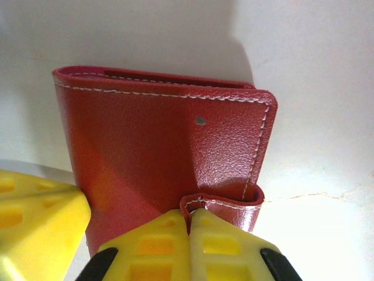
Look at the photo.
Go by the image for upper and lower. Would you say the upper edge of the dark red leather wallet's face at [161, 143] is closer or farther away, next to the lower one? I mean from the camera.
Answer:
closer
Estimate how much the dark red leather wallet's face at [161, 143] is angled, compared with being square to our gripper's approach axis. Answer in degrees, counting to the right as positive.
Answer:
-2
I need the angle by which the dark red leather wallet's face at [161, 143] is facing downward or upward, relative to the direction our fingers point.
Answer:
0 deg
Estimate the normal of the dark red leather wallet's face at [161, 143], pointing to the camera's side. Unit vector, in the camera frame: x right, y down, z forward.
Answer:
(-0.04, 0.45, -0.89)
